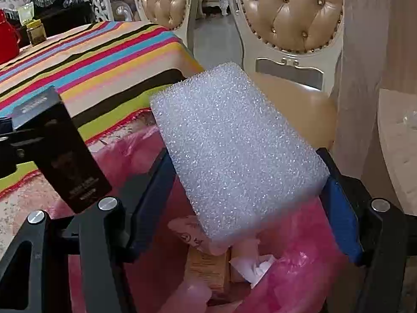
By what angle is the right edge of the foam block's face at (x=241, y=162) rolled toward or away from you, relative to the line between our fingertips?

Toward by 9 degrees.

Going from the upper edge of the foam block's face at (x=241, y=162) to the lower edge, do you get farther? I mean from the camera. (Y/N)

N

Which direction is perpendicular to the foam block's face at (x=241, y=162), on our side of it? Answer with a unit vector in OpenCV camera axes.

(-0.25, -0.47, -0.84)

